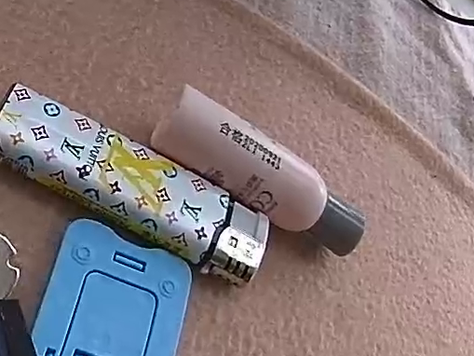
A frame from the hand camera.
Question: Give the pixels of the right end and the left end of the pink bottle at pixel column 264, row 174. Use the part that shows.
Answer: column 359, row 242 and column 165, row 110

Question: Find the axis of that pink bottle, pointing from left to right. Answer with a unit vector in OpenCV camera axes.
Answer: (0.79, 0.49, 0.36)

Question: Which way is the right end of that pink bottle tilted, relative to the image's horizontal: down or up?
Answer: Down

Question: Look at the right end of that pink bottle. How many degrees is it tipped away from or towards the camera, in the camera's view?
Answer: 25° away

